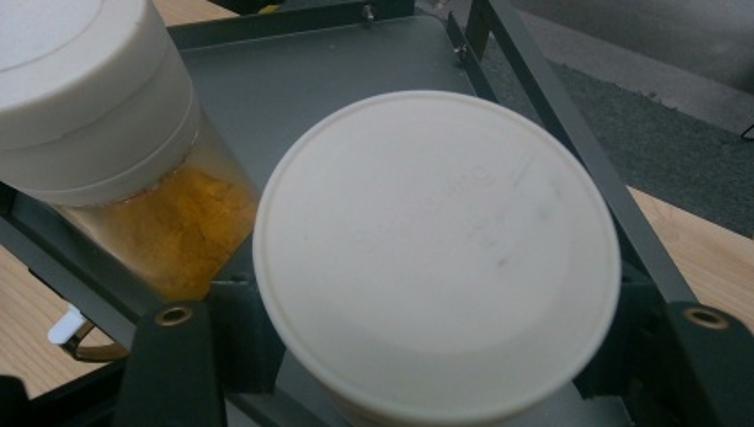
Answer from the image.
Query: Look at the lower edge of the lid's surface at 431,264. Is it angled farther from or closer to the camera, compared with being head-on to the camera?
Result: Closer.
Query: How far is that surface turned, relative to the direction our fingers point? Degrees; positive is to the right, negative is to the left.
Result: -1
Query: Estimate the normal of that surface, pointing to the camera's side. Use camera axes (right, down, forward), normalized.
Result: [0.00, -0.44, -0.90]
